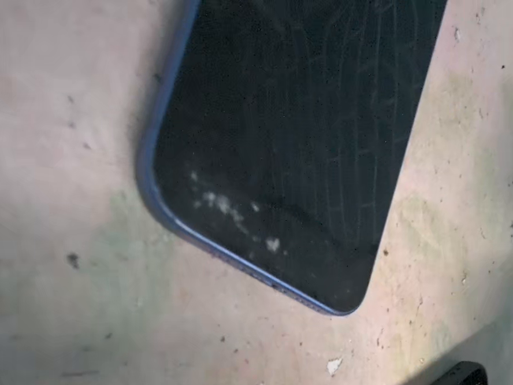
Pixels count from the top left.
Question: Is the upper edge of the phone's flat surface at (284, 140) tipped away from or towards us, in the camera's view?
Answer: away from us

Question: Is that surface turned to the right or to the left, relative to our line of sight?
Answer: to the right

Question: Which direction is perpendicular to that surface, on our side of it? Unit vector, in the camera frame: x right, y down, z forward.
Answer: [0.55, -0.17, -0.82]

